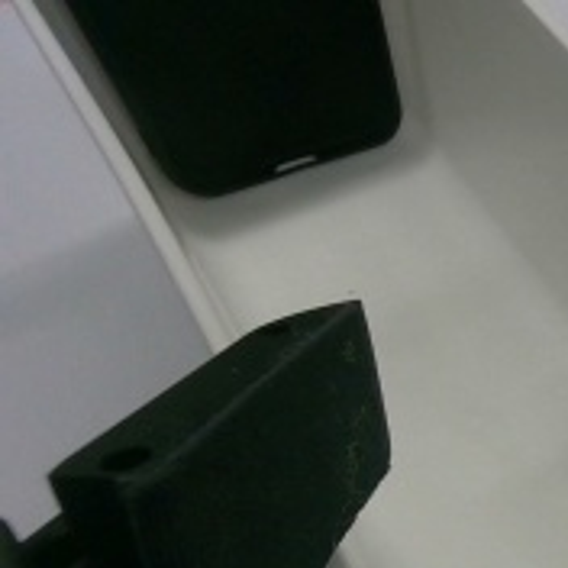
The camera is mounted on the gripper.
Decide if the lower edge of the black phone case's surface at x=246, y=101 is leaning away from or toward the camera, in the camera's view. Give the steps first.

Normal (right, down, forward): (0.33, 0.58, -0.74)
Result: away from the camera

